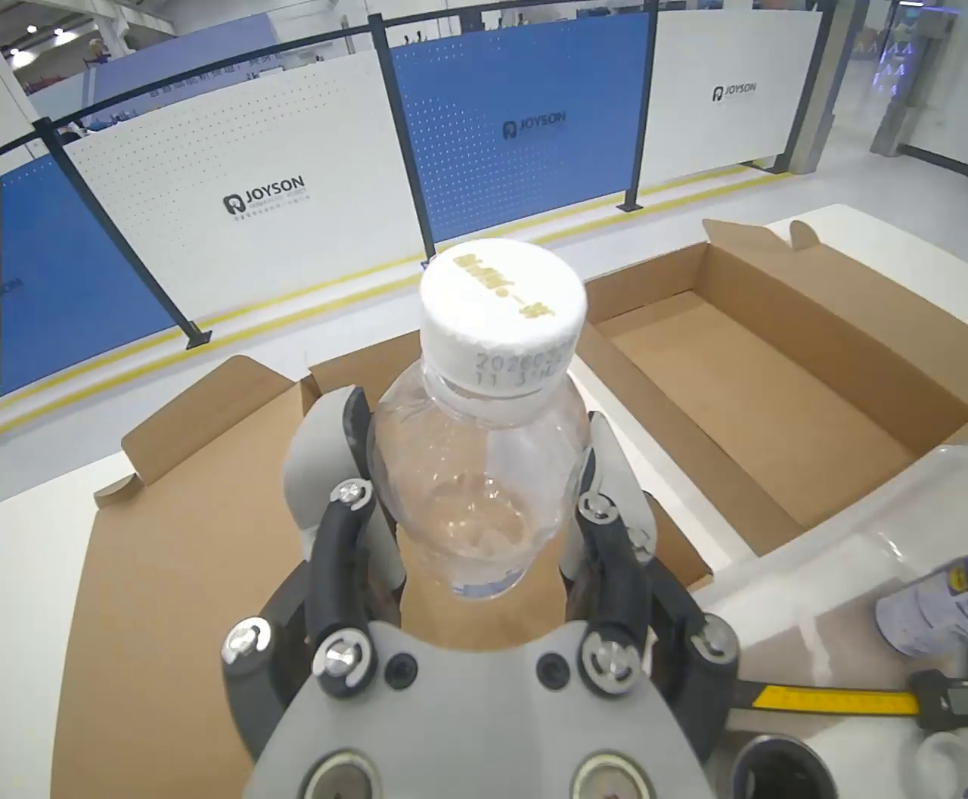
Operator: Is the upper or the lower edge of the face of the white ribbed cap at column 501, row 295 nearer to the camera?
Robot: the lower edge
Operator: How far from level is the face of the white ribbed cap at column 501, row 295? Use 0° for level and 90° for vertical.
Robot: 11 degrees
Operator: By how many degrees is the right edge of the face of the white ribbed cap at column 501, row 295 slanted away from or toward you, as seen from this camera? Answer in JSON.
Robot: {"direction": "away", "degrees": 5}
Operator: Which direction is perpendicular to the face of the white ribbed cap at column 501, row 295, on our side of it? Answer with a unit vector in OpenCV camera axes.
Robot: x=0.03, y=-0.54, z=-0.84
